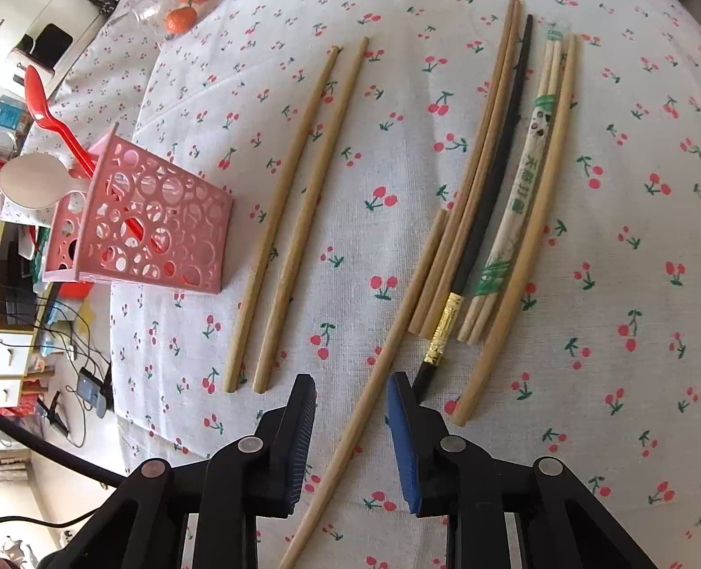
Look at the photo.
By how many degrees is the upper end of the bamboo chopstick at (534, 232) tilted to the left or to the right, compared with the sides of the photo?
17° right.
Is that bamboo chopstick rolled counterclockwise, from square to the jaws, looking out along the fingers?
No.
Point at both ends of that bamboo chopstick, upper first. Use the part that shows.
(570, 32) and (454, 423)
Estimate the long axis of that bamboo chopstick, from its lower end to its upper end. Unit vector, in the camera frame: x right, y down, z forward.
[0.39, -0.92, -0.02]
